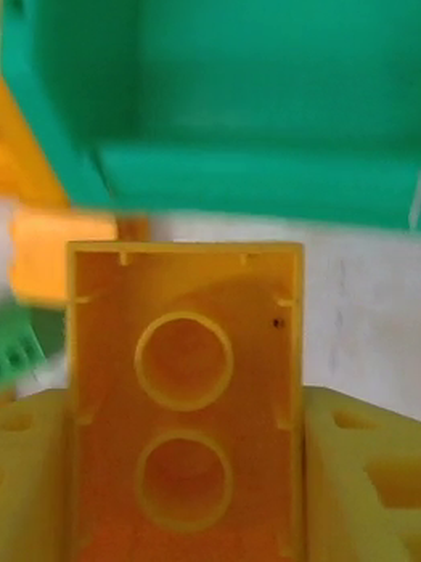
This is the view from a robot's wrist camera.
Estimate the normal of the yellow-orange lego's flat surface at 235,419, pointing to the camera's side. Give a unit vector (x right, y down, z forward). (-0.07, -0.05, -1.00)
